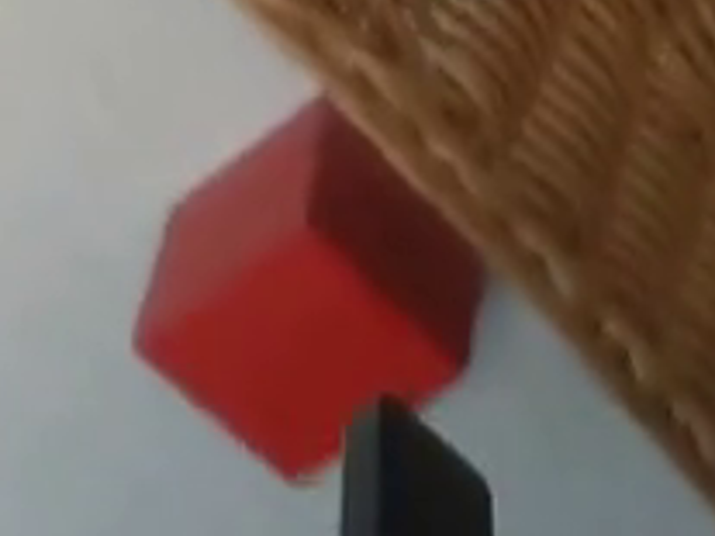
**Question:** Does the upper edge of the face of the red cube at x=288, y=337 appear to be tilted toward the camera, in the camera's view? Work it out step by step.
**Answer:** Normal (right, down, forward): x=-0.08, y=0.60, z=-0.79
Result: Yes.

